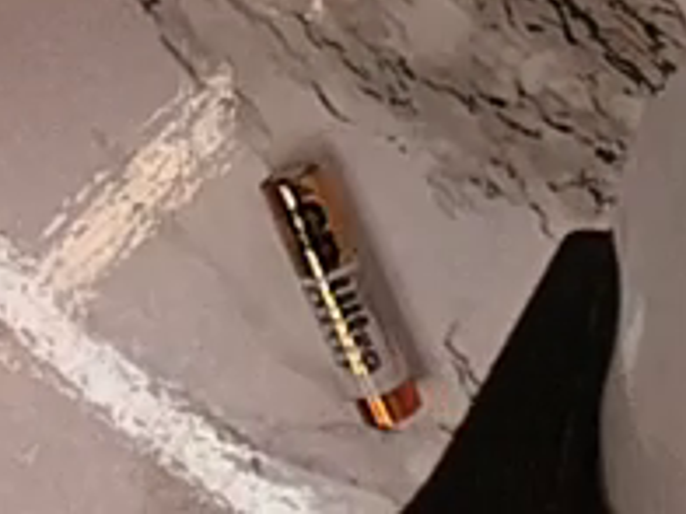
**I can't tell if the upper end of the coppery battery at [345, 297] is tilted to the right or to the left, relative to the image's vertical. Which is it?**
Left.

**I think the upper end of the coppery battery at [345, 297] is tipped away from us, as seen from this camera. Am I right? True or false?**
False.

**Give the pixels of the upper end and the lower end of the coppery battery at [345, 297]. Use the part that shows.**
[291, 168] and [403, 424]

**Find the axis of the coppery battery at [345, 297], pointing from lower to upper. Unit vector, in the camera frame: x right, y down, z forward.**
[-0.35, -0.89, -0.28]

